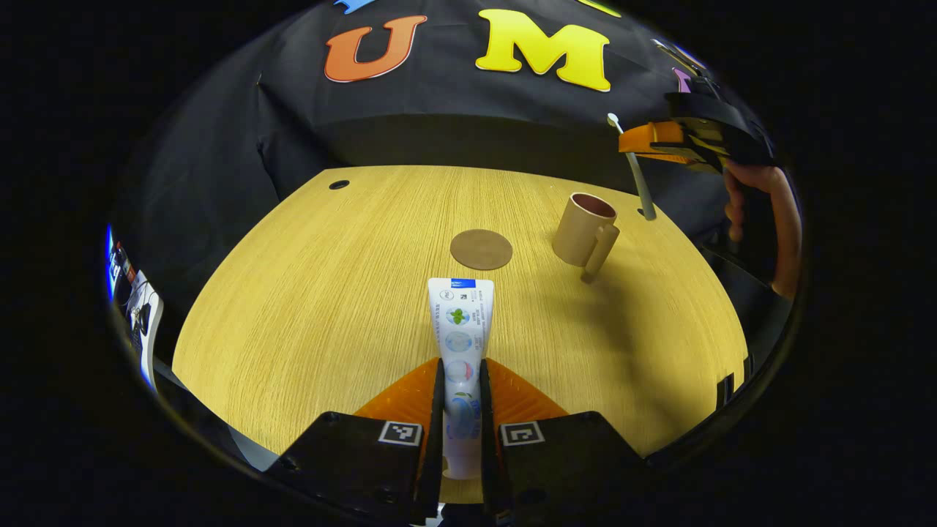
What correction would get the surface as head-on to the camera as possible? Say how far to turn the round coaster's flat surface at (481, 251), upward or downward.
turn it down by 44 degrees

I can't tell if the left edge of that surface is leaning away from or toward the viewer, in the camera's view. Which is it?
toward

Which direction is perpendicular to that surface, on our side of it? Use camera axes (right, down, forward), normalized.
[0.10, -0.64, -0.76]

